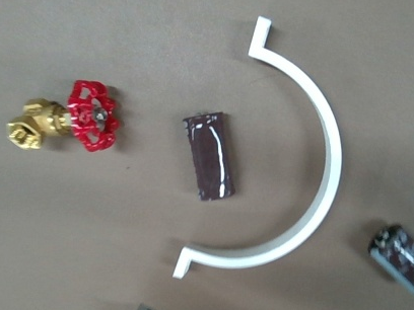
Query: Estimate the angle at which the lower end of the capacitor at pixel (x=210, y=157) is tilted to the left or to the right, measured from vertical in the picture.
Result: right by 10 degrees
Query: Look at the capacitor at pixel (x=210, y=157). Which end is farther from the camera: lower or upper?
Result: lower
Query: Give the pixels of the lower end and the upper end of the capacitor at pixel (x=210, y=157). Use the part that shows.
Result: (x=217, y=199) and (x=202, y=114)
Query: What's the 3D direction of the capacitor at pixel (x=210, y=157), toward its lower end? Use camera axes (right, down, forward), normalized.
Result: x=0.17, y=0.98, z=0.14
